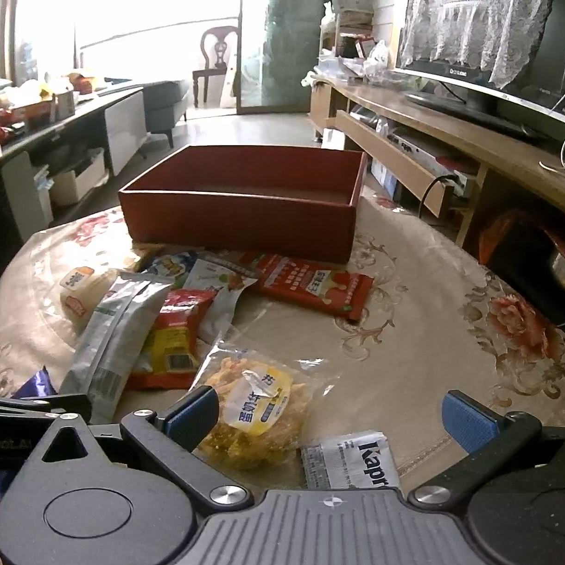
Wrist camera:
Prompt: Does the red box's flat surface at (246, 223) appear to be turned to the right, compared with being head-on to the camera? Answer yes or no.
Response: no

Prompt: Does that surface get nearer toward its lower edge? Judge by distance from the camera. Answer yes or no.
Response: no

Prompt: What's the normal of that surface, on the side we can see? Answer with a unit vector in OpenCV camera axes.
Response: [-0.26, 0.60, -0.76]

